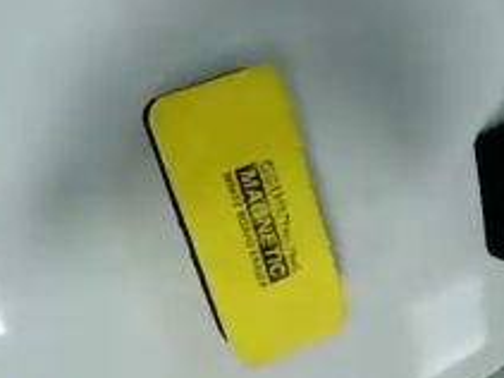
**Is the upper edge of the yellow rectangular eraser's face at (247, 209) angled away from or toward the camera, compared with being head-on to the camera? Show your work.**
Normal (right, down, forward): x=0.28, y=0.15, z=-0.95
Result: toward

